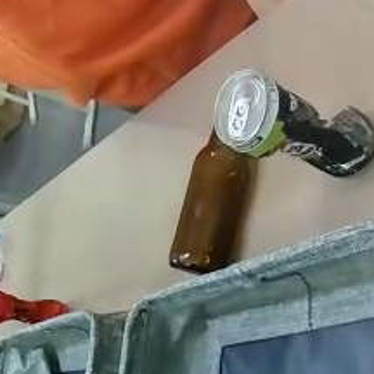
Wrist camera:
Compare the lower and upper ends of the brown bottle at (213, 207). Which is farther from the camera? upper
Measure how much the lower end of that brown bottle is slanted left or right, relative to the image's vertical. 14° left
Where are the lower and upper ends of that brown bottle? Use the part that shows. (195, 272) and (229, 140)
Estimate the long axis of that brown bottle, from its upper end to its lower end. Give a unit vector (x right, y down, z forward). x=-0.25, y=0.95, z=-0.20
